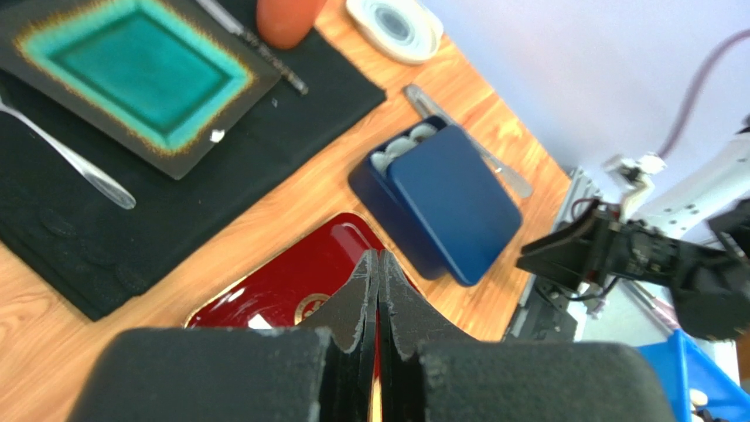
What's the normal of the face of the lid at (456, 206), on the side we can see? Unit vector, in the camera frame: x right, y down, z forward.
(0.54, -0.37, -0.75)
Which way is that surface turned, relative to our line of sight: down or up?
Up
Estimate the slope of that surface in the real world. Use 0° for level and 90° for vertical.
1 degree
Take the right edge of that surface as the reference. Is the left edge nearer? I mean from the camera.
Yes
